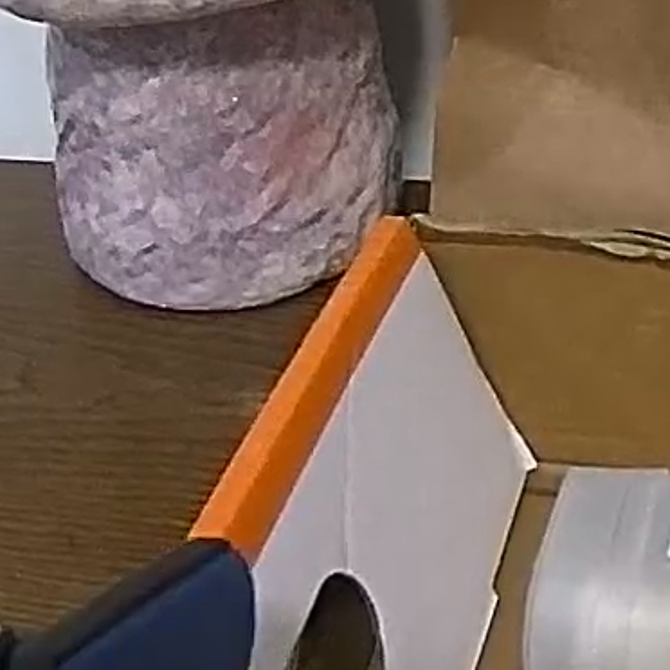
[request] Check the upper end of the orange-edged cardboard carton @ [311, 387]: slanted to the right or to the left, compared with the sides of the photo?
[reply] To the right
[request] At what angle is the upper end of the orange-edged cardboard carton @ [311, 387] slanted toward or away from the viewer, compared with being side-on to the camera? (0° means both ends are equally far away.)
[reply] Away from the viewer by 49 degrees
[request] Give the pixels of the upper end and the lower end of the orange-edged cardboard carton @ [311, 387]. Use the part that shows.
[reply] [407, 219] and [219, 555]
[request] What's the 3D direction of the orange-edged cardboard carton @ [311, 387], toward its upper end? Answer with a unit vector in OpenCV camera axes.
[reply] (0.32, -0.55, 0.77)
